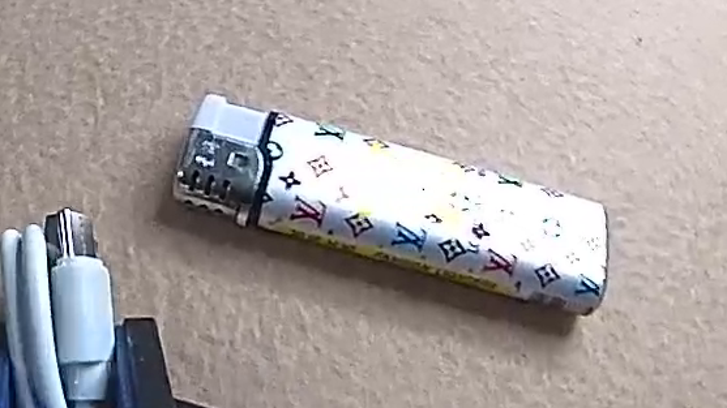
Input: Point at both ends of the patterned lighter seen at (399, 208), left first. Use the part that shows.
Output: (183, 147) and (611, 269)
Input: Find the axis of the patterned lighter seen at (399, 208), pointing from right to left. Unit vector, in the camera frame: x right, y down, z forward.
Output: [-0.96, -0.27, -0.06]
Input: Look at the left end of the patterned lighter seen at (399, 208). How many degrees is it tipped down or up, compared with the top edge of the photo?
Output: Up by 16°
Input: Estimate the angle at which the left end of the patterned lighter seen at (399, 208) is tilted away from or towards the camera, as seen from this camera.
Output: Towards by 7°
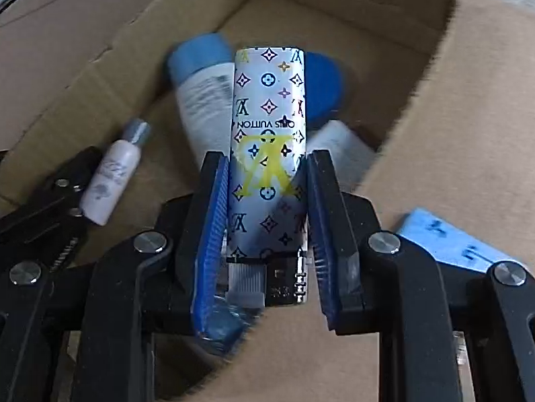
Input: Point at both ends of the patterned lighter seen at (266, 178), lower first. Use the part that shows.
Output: (263, 308) and (270, 47)
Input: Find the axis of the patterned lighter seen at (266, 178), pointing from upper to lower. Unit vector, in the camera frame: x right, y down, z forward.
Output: [-0.03, 1.00, -0.06]
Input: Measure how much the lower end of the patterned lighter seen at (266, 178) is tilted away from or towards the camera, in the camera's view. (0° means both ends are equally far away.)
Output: Towards by 7°
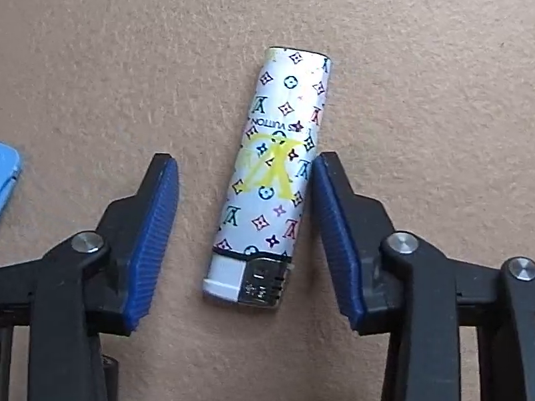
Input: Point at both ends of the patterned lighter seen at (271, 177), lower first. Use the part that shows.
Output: (239, 303) and (300, 49)
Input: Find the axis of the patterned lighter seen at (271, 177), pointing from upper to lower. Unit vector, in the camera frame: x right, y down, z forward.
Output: [-0.23, 0.97, -0.10]
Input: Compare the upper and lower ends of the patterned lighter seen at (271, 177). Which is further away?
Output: Upper
